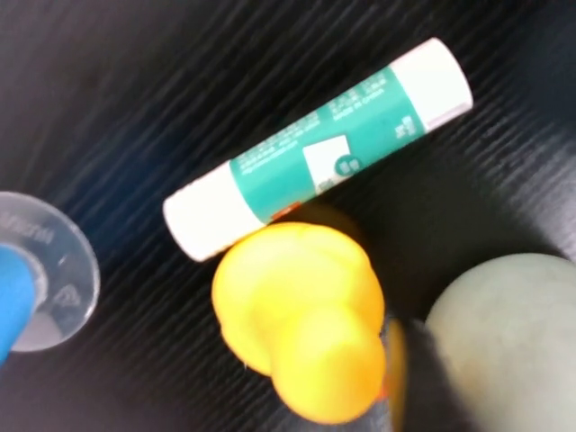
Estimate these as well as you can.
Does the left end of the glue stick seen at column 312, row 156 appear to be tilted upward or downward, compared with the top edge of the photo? Downward.
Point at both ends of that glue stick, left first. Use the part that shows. column 175, row 240 and column 459, row 66
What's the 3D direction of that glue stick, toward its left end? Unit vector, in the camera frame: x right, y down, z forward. x=-0.85, y=0.51, z=0.16
